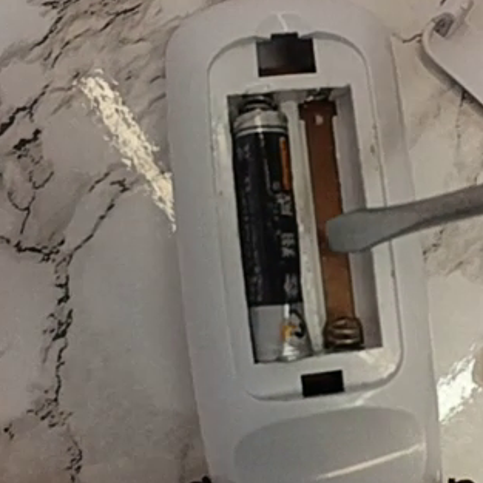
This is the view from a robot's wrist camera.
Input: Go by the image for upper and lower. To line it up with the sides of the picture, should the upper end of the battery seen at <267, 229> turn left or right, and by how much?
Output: turn it right by 6 deg
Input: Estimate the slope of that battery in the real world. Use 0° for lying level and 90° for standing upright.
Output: 1 deg
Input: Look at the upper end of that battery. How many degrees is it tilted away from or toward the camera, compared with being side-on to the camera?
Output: away by 6 deg
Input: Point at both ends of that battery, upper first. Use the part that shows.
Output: <254, 96> and <282, 361>
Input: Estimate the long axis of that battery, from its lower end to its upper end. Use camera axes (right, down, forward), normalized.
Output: (-0.10, -0.99, 0.07)
